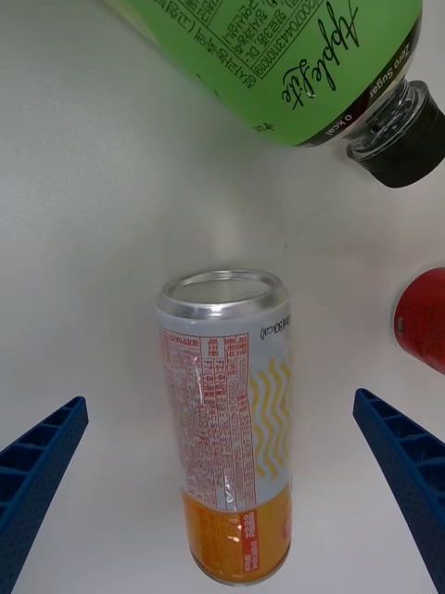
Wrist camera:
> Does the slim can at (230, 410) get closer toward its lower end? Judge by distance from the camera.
no
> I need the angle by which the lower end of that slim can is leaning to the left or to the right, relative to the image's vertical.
to the right by 4 degrees
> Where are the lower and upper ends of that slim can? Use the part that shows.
(241, 584) and (221, 270)
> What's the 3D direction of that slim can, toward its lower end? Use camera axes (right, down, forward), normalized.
(0.06, 0.95, 0.30)
